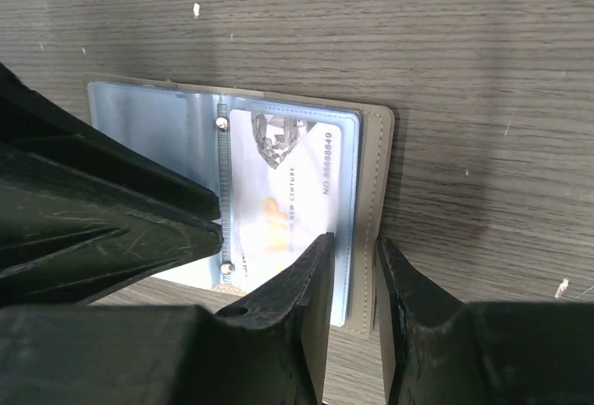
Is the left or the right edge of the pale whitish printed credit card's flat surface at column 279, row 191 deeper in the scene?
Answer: left
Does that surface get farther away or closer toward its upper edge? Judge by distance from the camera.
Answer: closer
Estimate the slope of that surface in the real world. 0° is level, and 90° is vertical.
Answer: 0 degrees
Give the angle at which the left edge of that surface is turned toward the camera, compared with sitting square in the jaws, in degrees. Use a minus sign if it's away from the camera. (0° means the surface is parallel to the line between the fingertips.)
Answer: -22
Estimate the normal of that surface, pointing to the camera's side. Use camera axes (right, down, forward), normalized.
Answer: [-0.52, 0.26, -0.81]
